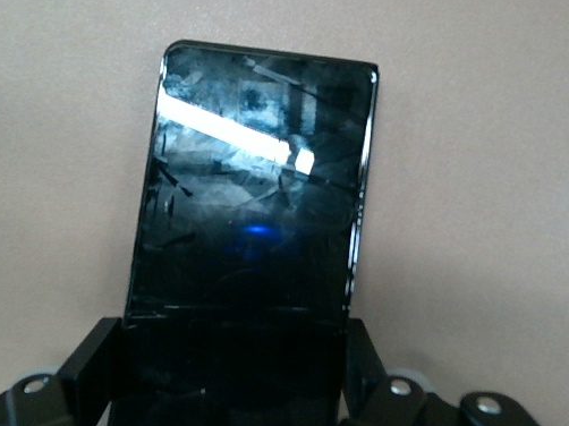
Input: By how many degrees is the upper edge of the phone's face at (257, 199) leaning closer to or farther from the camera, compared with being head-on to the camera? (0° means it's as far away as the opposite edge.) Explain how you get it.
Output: Normal (right, down, forward): (0.00, 0.08, -1.00)
Result: Closer to the camera by 3°.
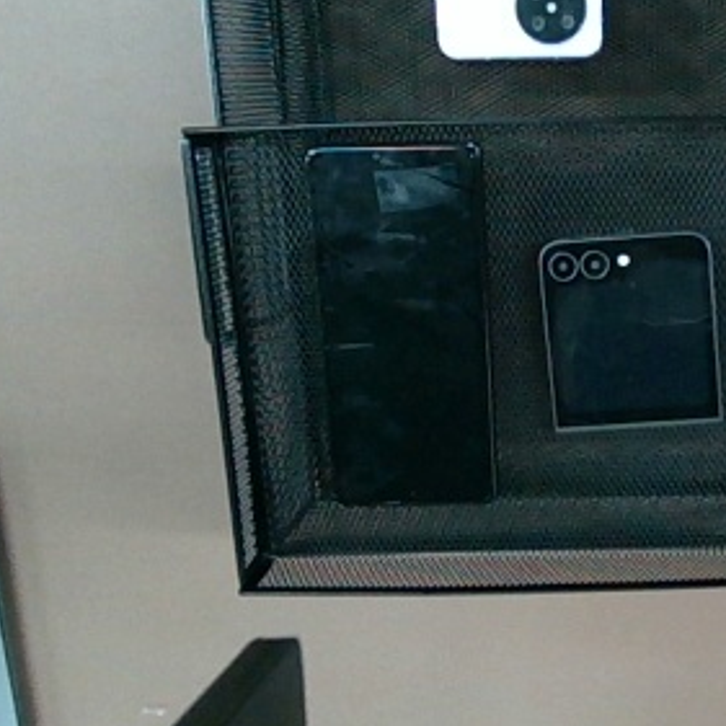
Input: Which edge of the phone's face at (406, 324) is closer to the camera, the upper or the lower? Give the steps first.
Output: Normal (right, down, forward): (-0.29, 0.29, -0.91)
Result: The upper edge.
